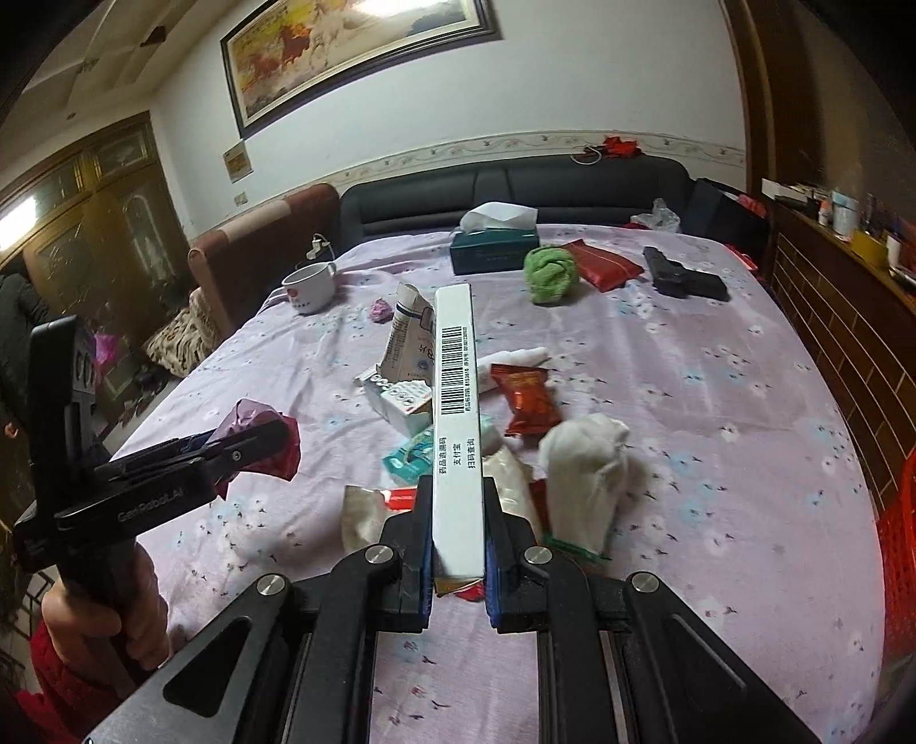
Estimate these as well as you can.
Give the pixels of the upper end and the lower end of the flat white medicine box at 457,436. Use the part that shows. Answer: 452,284 and 462,588
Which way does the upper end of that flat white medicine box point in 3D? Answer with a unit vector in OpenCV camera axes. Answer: (-0.03, -0.82, 0.57)
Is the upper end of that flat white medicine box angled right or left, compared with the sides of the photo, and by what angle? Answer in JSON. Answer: {"direction": "left", "degrees": 2}
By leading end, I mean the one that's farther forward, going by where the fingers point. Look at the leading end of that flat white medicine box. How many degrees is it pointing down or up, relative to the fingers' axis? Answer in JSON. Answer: {"direction": "up", "degrees": 44}
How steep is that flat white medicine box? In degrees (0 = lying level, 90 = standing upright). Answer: 18°.
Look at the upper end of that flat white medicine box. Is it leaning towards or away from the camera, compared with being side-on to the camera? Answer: Away.
